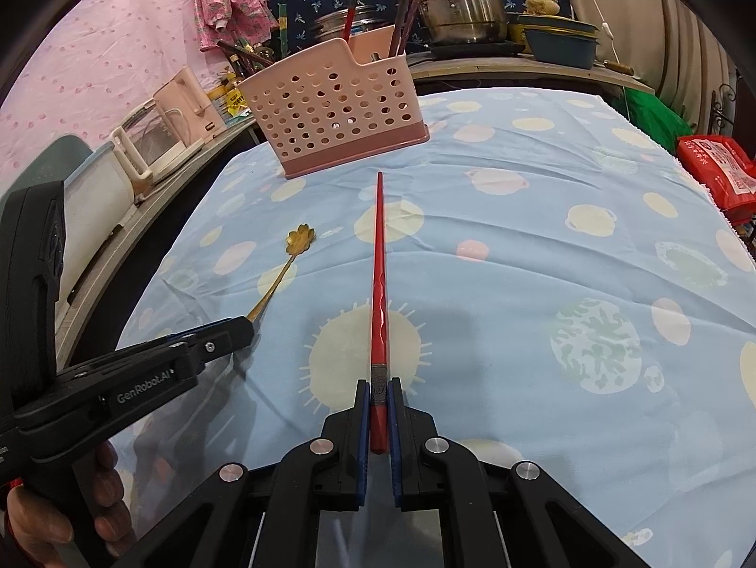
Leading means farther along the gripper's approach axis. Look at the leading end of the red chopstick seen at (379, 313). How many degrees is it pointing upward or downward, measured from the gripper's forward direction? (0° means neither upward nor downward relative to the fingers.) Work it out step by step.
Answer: Ends: upper (380, 172); lower (379, 453)
Axis, lower to upper (right, down, forward): x=0.01, y=-0.71, z=0.71
Fingers: x=0.01, y=-0.14, z=0.99
Result: 37 degrees up
